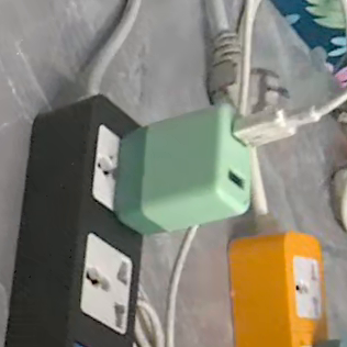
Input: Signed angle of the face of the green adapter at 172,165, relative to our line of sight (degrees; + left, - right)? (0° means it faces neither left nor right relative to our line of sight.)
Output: 28
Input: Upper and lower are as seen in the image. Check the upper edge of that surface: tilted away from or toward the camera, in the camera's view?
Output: Away.
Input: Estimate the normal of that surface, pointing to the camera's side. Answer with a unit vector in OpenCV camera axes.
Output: (-0.45, -0.32, -0.83)
